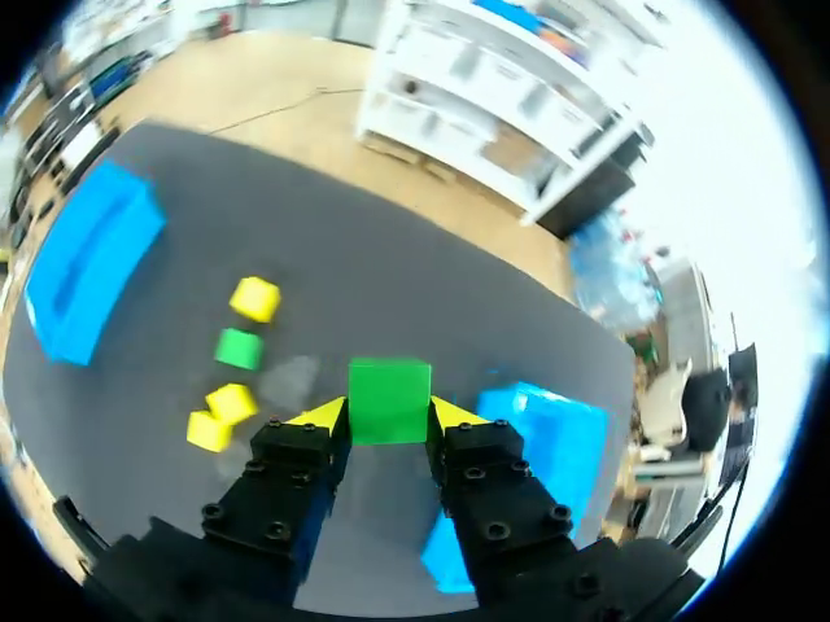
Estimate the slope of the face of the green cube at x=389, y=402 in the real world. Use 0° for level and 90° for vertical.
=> 15°
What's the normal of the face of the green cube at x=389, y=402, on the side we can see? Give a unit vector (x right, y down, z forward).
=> (0.20, -0.08, -0.98)
